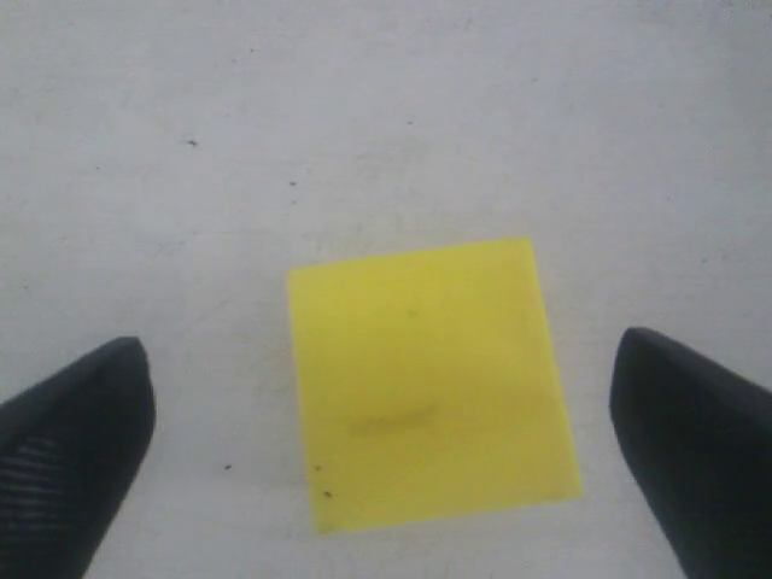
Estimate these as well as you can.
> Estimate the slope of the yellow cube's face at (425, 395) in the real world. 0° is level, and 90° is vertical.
1°
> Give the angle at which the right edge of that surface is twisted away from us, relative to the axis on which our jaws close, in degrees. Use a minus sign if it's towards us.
-3
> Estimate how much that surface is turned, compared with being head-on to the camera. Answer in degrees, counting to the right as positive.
3
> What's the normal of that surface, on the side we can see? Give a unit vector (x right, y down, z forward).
(-0.01, -0.23, -0.97)
